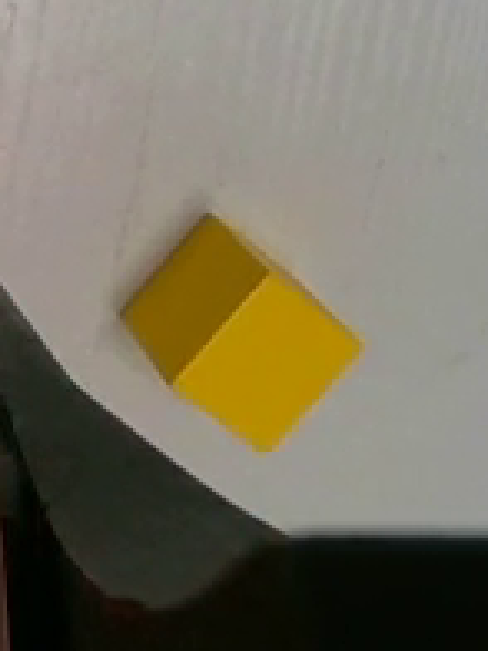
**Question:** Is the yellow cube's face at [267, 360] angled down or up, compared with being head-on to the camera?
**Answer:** Down

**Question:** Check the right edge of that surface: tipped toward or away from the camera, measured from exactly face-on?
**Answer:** Away

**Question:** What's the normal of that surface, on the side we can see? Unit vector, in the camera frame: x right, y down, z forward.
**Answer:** (0.38, 0.44, -0.81)

